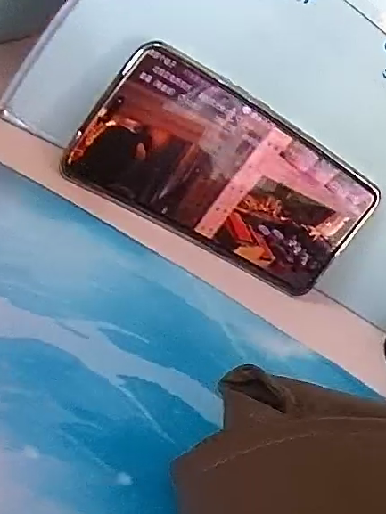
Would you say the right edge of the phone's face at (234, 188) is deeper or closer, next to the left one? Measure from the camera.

Deeper

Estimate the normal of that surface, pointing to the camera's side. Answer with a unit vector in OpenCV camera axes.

(0.15, 0.26, -0.95)

